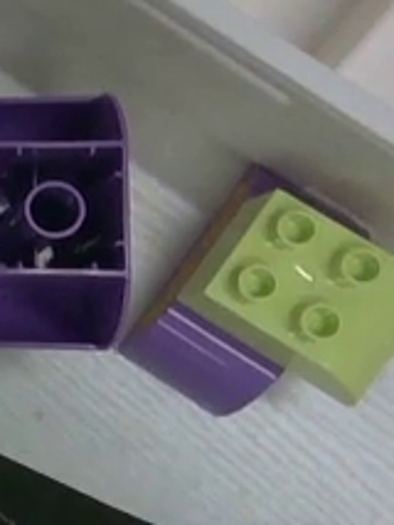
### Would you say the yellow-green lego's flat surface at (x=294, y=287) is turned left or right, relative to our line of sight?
Right

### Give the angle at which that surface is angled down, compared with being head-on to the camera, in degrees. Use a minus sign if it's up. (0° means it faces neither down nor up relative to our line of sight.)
-3

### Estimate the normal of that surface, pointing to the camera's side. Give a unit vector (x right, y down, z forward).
(0.29, -0.08, -0.95)

